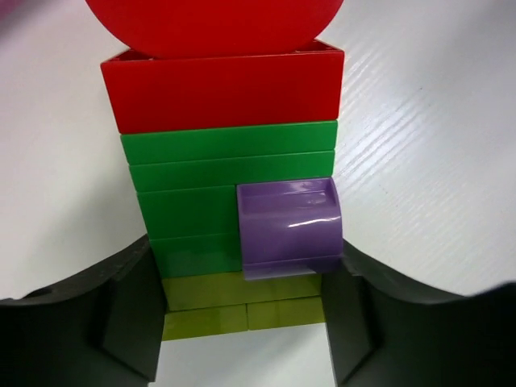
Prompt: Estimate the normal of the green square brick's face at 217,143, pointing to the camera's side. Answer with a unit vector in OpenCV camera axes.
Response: [0.08, 0.51, -0.86]

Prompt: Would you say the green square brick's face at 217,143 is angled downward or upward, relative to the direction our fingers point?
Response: Up

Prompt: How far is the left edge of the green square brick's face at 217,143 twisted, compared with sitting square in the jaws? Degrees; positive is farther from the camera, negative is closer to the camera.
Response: -5

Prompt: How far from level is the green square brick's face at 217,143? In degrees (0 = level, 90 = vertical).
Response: 15°

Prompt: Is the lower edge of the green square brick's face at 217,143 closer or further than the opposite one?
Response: Further

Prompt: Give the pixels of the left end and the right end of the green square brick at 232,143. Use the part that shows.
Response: 123,151 and 337,135

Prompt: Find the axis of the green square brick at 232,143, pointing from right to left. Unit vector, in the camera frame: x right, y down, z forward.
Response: [-1.00, 0.09, -0.05]

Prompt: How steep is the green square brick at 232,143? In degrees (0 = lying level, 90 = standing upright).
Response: 2°

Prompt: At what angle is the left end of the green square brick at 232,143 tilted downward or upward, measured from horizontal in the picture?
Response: Down by 4°

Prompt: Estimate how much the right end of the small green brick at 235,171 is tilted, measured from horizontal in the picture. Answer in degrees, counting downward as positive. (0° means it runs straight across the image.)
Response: -5

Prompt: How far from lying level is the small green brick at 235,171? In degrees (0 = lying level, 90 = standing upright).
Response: 2°

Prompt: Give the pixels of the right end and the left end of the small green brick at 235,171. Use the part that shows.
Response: 335,162 and 131,181

